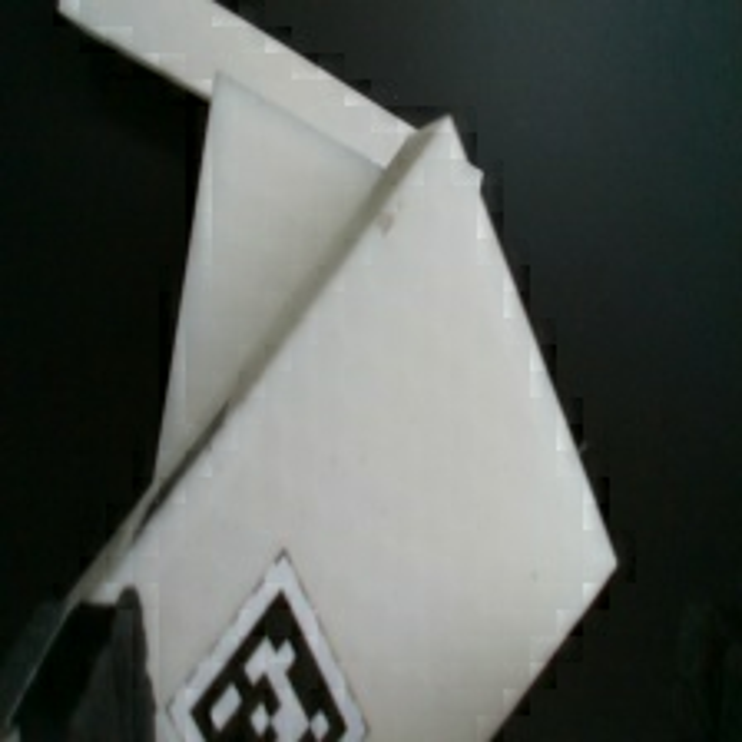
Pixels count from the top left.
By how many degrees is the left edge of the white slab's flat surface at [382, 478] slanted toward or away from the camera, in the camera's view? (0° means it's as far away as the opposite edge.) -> Toward the camera by 8°
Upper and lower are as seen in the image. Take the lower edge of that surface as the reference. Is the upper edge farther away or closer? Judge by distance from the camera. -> Closer
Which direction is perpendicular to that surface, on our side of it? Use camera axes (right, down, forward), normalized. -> (0.11, 0.16, -0.98)
